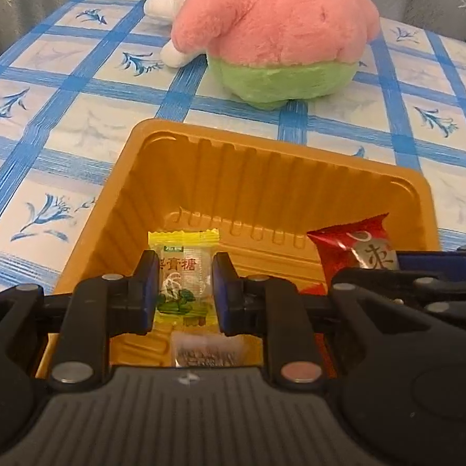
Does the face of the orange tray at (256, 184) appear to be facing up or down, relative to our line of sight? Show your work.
Normal (right, down, forward): x=-0.13, y=0.63, z=-0.77
Result: down
